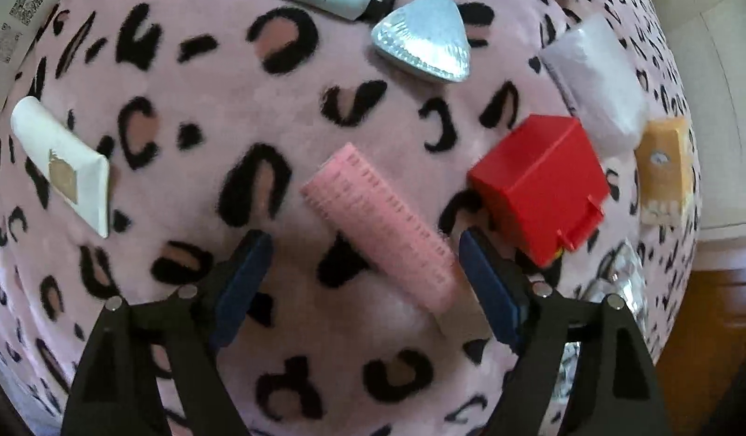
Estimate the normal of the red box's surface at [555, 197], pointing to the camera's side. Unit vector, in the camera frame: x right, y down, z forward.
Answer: (0.04, 0.31, -0.95)
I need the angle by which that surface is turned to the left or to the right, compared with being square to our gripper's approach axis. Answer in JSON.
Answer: {"direction": "none", "degrees": 0}
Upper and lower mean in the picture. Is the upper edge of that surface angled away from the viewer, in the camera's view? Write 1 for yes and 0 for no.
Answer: 0
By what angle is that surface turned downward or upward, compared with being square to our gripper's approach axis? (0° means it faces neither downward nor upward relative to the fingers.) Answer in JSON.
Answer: {"direction": "up", "degrees": 10}
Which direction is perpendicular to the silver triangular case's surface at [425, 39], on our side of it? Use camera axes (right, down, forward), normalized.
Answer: (0.03, 0.20, -0.98)
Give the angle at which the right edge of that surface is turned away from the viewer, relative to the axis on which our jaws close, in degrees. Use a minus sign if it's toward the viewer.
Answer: 0
